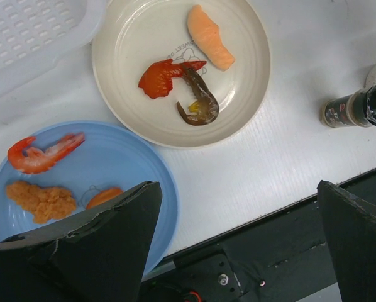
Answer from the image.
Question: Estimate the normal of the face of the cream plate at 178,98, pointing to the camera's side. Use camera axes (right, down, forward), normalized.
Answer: (-0.02, 0.06, -1.00)

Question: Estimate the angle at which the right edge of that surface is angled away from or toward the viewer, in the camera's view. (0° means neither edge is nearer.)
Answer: toward the viewer by 3°

